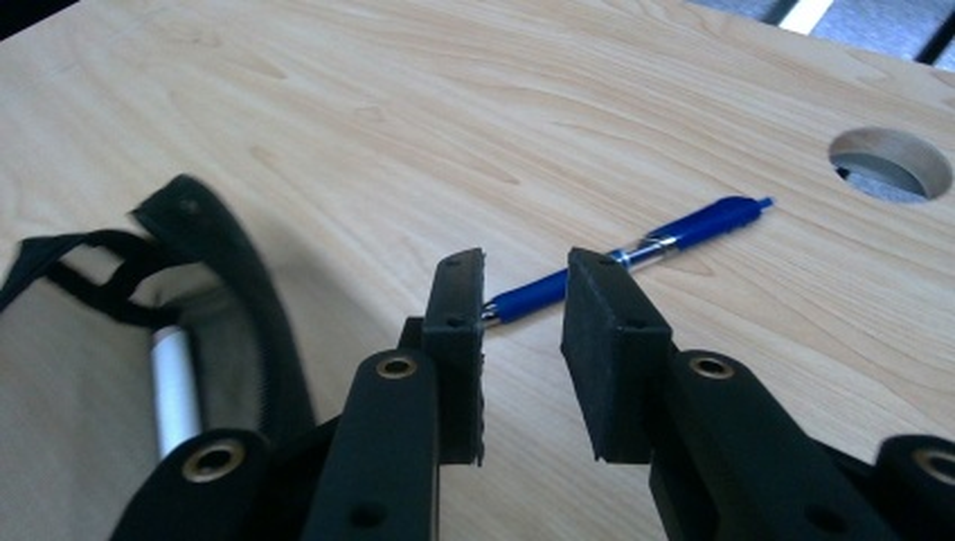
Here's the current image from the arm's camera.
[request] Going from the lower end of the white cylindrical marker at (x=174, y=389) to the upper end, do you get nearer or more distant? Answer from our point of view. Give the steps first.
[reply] Ends: upper (x=166, y=327); lower (x=183, y=452)
Axis, lower to upper (right, down, forward): x=-0.44, y=-0.73, z=0.53
Result: more distant
